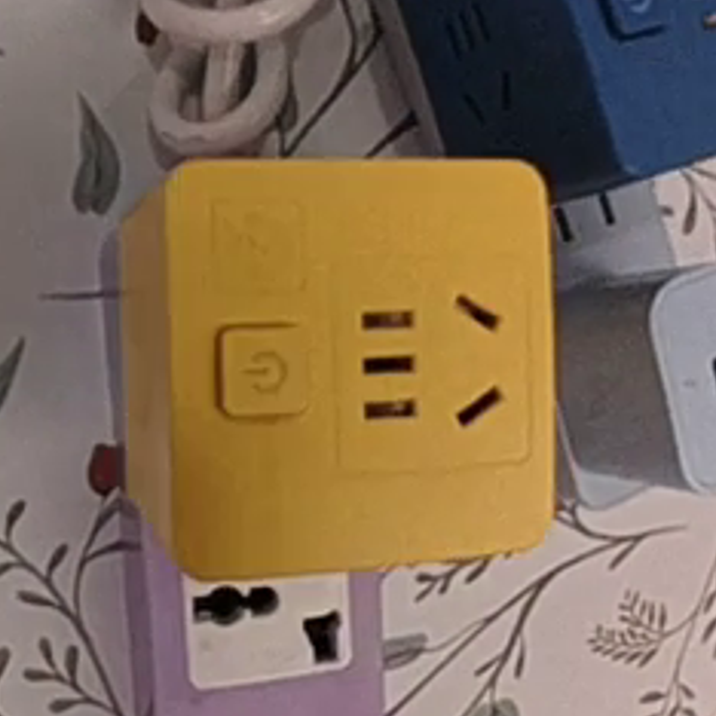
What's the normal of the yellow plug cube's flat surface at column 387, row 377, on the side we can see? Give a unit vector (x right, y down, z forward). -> [0.32, 0.03, -0.95]
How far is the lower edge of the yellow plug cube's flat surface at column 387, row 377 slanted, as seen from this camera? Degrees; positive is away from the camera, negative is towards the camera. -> 3
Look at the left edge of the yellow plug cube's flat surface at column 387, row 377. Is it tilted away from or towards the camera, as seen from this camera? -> Towards.
